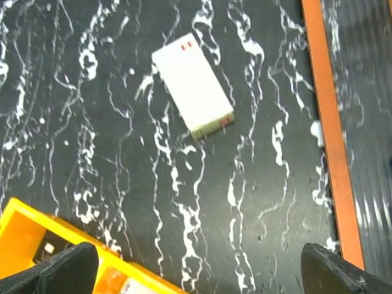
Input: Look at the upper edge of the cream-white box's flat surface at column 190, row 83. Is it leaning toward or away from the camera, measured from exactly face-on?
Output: Away from the camera.
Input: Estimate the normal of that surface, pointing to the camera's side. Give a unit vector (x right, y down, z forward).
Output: [-0.20, -0.27, -0.94]
